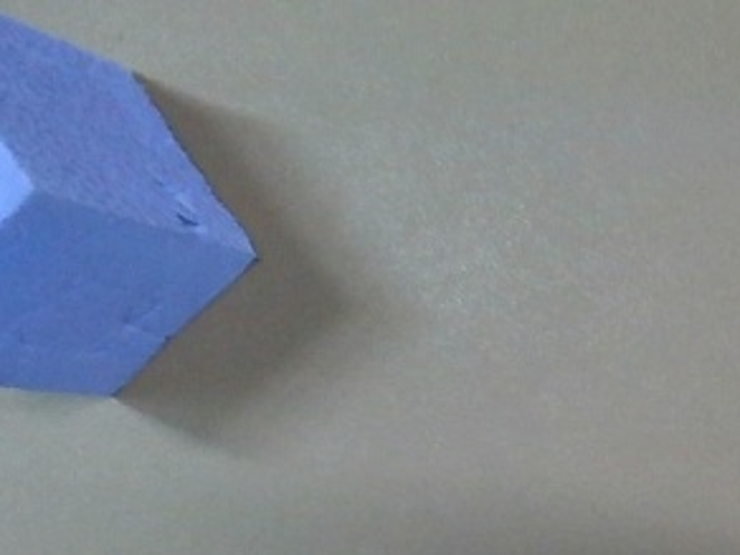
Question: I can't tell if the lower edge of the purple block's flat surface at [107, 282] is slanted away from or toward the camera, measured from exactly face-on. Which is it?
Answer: away

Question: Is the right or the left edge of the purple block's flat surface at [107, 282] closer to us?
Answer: left

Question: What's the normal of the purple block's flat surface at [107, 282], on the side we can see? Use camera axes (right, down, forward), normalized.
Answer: (0.44, 0.73, -0.52)

